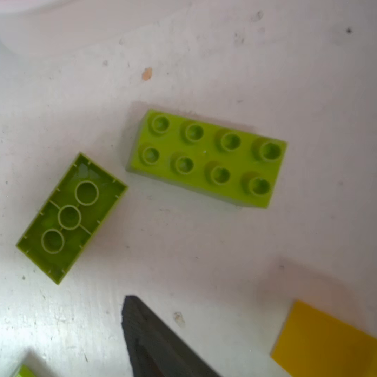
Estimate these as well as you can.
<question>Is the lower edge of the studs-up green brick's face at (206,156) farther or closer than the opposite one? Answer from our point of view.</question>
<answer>closer</answer>
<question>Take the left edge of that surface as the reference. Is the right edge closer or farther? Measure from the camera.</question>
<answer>farther</answer>
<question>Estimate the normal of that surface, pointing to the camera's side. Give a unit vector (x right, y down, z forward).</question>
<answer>[0.34, -0.07, -0.94]</answer>
